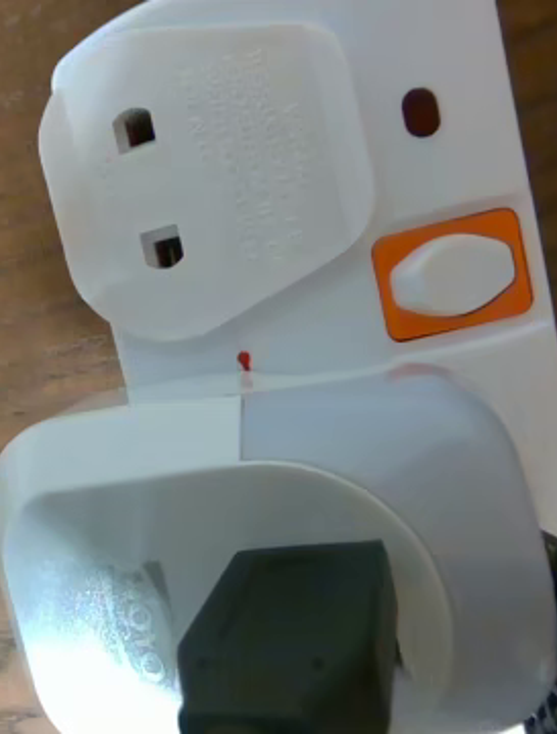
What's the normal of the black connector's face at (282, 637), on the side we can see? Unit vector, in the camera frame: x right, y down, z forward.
x=-0.18, y=-0.98, z=-0.12
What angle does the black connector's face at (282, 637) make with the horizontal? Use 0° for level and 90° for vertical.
88°
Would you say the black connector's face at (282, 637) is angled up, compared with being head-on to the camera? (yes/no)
Yes
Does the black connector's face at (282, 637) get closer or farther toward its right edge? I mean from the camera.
Closer
